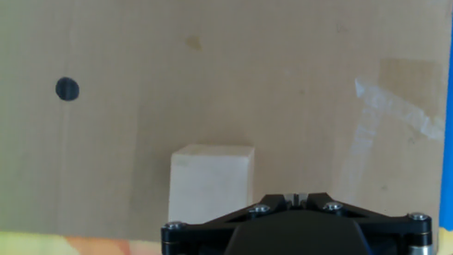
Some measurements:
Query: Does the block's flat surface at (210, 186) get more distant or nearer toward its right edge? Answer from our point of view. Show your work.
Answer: Normal (right, down, forward): (-0.14, 0.02, -0.99)
Result: nearer
